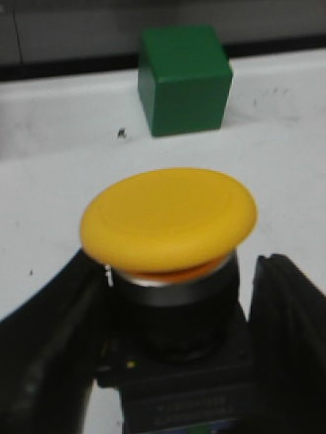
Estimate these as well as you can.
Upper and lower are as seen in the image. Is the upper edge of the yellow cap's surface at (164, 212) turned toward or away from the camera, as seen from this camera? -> away
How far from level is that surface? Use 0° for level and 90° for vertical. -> 23 degrees
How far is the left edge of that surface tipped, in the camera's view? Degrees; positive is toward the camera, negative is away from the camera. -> -7
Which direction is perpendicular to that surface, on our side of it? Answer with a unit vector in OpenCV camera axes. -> (-0.07, -0.81, -0.58)
